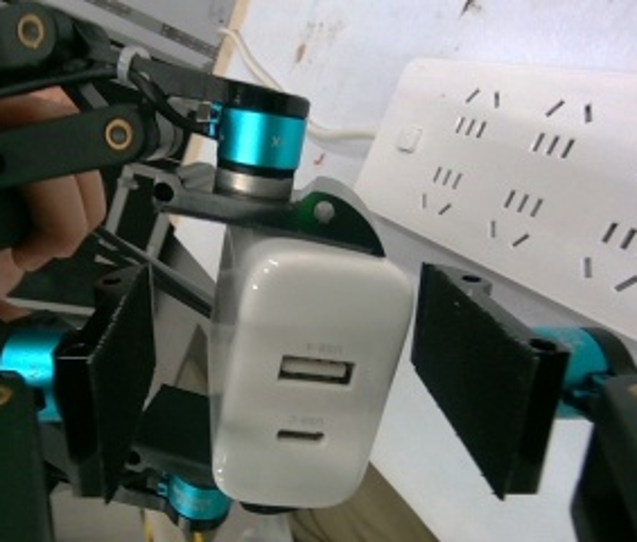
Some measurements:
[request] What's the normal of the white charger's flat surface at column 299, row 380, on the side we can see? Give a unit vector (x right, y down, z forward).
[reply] [0.18, 0.32, -0.93]
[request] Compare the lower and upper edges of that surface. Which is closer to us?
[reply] upper
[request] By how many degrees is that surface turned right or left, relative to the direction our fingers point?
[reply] right by 1°
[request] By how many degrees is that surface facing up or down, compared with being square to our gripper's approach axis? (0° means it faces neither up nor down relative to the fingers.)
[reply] down by 1°
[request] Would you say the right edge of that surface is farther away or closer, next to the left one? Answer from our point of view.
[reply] farther away
